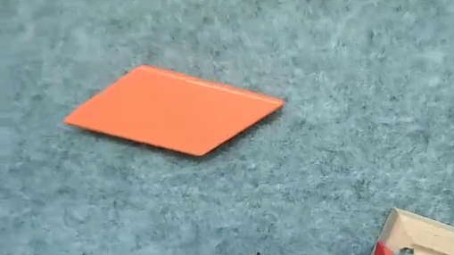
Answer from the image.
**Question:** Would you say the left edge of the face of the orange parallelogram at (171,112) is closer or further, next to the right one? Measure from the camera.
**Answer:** further

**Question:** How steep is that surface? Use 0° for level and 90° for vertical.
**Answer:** 1°

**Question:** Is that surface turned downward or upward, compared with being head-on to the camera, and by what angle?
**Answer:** 4° down

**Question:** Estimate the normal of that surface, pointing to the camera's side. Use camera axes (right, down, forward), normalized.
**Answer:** [-0.13, 0.10, -0.99]

